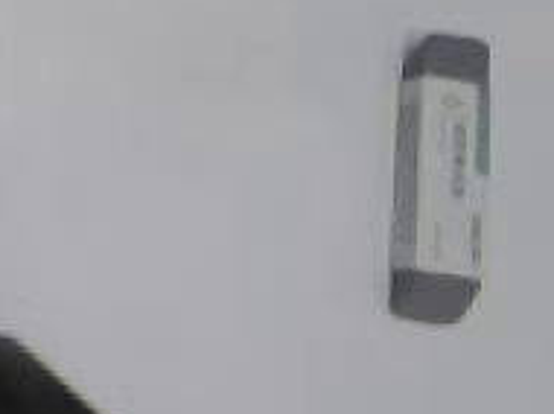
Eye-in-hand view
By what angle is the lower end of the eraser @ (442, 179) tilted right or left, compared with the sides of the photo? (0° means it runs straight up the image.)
left by 4°

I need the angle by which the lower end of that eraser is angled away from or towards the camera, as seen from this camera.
towards by 9°

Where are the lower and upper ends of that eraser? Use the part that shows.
(432, 323) and (451, 37)

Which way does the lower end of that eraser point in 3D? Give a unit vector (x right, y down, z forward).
x=-0.10, y=0.99, z=-0.13

